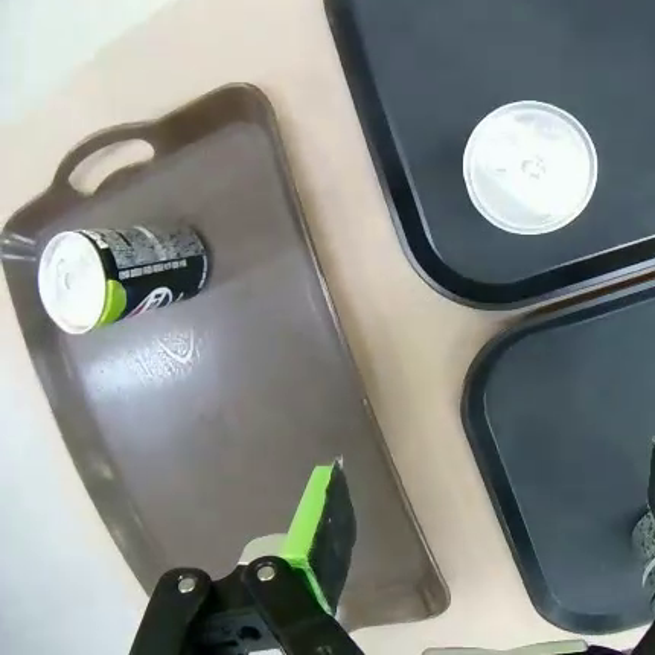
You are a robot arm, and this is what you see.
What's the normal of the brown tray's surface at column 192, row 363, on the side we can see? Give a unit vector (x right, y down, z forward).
[-0.32, 0.25, -0.91]
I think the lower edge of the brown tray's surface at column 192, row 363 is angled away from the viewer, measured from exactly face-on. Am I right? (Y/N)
Y
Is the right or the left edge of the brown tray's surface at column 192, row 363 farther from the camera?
left
